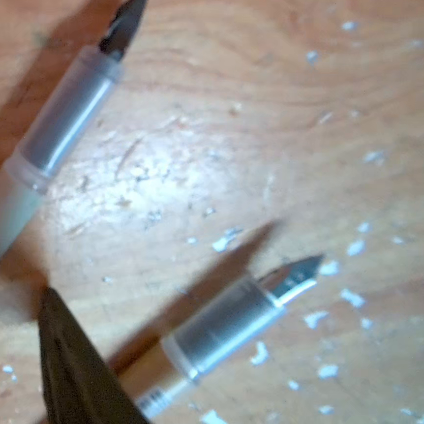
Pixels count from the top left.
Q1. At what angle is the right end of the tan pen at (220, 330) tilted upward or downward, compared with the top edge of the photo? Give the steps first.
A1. Ends: right (319, 254); left (130, 399)
Result: 38 degrees up

